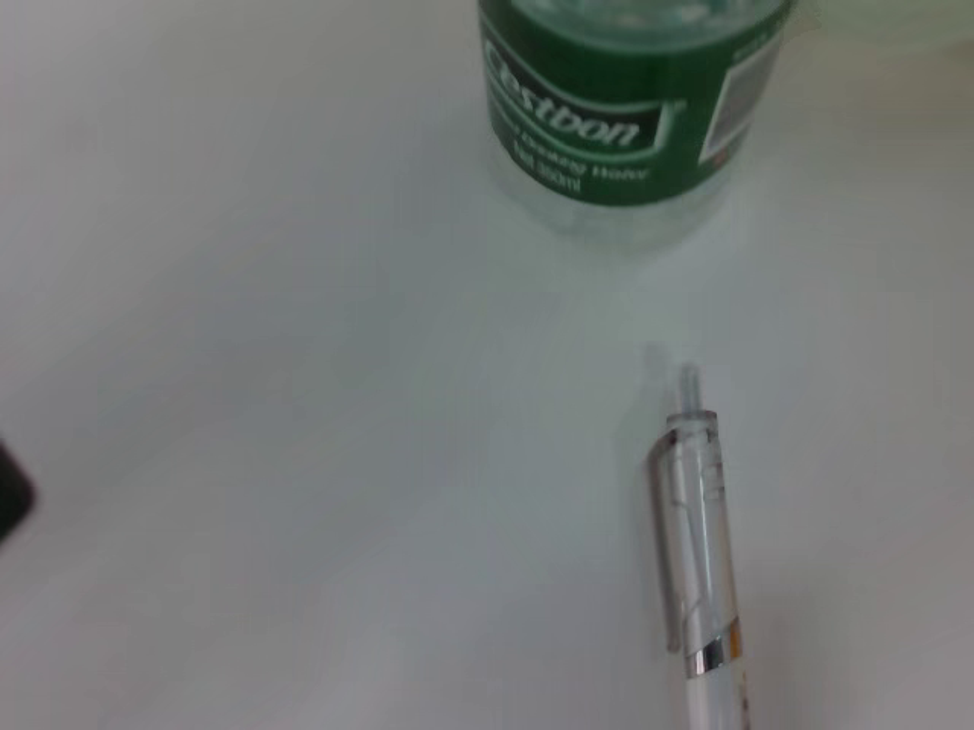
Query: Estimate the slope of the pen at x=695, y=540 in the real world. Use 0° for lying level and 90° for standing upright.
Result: 1°
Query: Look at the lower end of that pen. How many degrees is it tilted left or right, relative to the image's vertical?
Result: right by 5°
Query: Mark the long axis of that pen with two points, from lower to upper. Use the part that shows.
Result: x=713, y=729 and x=680, y=366
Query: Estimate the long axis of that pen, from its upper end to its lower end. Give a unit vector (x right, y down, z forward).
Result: (0.03, 0.96, -0.27)
